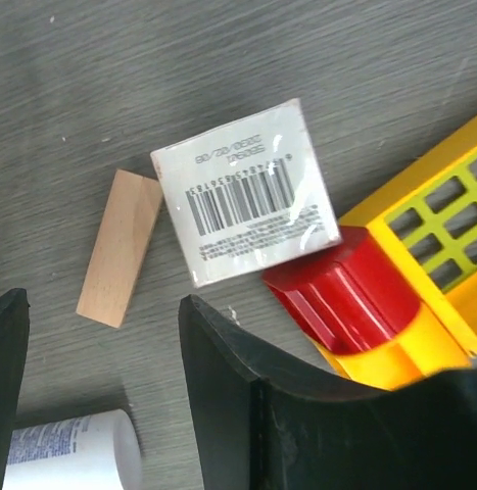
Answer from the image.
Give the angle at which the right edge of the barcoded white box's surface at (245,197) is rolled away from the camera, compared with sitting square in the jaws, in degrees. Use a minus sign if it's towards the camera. -12
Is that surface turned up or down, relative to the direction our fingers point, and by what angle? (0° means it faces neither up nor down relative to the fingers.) 41 degrees up.
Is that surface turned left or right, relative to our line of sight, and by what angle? 5 degrees right.
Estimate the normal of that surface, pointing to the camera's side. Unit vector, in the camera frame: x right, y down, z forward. x=0.08, y=0.14, z=-0.99
